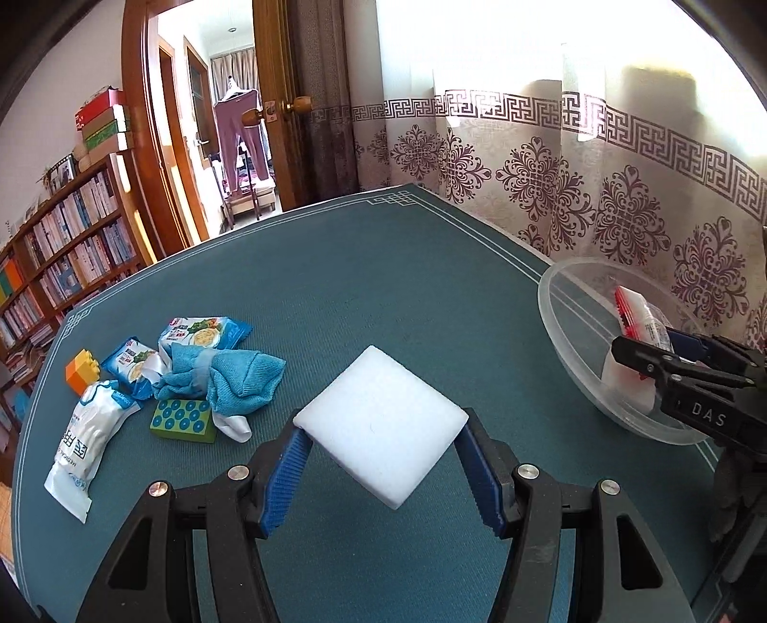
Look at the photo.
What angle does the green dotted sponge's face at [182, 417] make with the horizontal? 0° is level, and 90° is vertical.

2°

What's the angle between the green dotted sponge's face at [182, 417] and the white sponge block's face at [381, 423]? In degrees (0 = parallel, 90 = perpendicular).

8°

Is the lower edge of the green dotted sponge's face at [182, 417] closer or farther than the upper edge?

closer

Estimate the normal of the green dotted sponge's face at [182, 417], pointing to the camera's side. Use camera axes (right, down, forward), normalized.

x=-0.06, y=-0.74, z=-0.67

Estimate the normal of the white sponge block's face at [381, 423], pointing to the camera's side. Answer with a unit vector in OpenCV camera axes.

x=0.04, y=-0.67, z=-0.74

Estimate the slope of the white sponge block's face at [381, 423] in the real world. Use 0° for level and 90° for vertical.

9°

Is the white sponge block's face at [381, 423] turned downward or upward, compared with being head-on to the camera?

up

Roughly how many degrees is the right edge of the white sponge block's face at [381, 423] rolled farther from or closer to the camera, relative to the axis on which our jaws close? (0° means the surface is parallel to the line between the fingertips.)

2° farther

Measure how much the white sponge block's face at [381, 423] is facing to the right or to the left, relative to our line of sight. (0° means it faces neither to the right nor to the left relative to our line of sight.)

2° right

